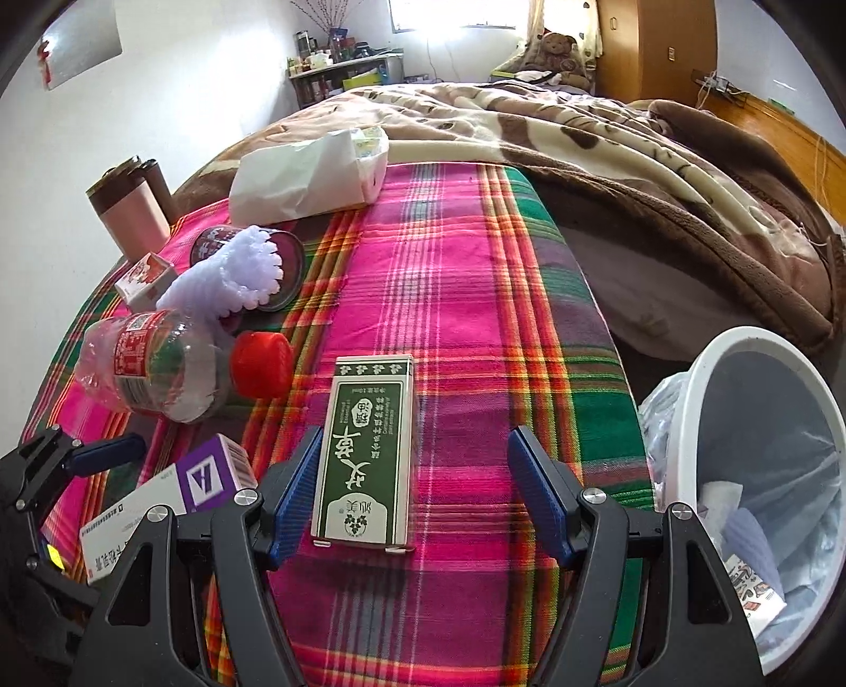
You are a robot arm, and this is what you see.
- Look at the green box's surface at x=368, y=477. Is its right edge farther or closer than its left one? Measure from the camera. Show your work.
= Normal (right, down, forward): [-0.09, -0.54, -0.84]
Result: Closer
